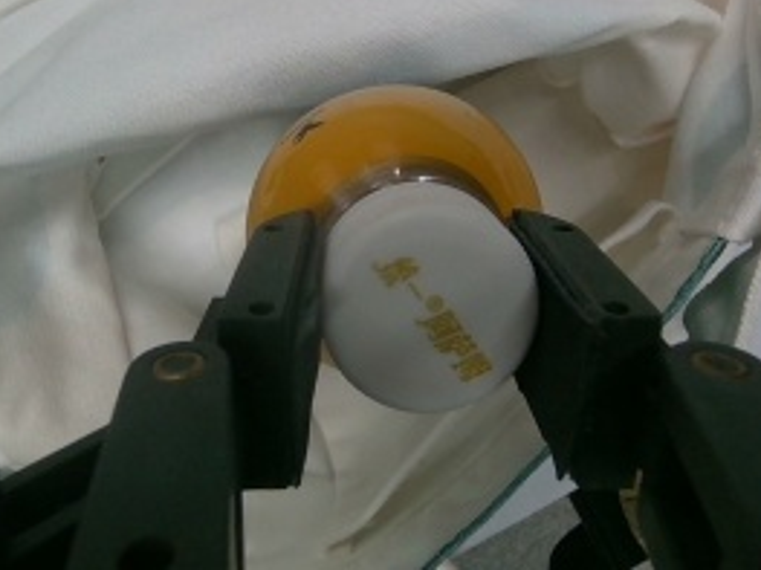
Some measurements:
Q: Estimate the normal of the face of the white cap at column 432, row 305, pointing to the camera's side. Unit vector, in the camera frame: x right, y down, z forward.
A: x=0.02, y=0.30, z=-0.95
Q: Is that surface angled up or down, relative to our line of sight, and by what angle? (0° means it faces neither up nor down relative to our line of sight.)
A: 19 deg down
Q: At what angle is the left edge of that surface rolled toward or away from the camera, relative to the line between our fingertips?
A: 1 deg away
